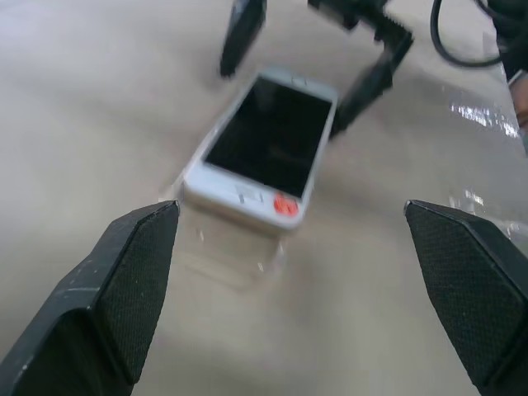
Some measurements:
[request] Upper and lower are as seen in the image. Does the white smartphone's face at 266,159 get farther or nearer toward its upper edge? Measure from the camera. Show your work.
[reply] Normal (right, down, forward): (0.19, -0.61, -0.77)
Result: Farther.
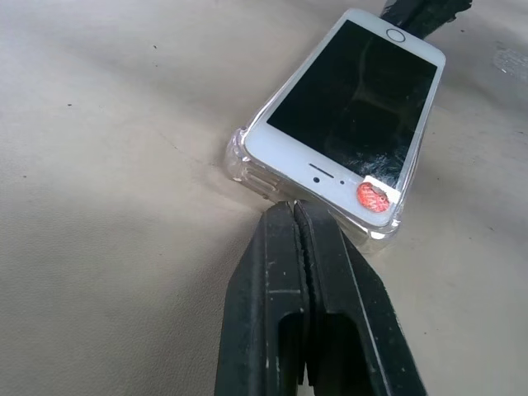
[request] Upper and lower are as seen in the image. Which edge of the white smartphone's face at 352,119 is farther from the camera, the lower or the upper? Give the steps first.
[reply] Normal (right, down, forward): (0.21, -0.49, -0.85)
Result: The upper edge.
